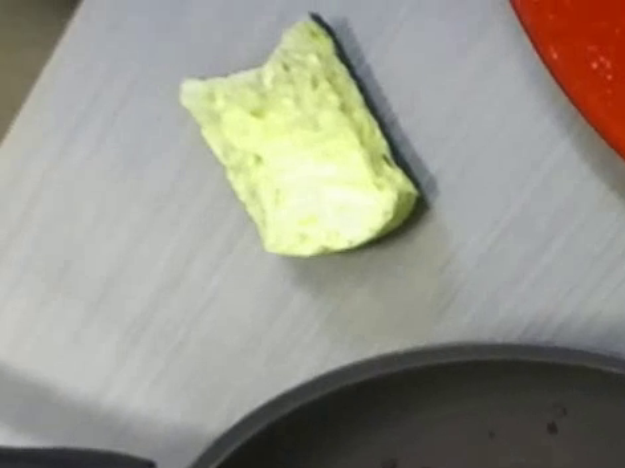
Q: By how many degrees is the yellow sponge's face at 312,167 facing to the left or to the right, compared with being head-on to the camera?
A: 27 deg left
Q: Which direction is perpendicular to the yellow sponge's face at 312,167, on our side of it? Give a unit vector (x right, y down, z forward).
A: x=-0.45, y=0.13, z=-0.88
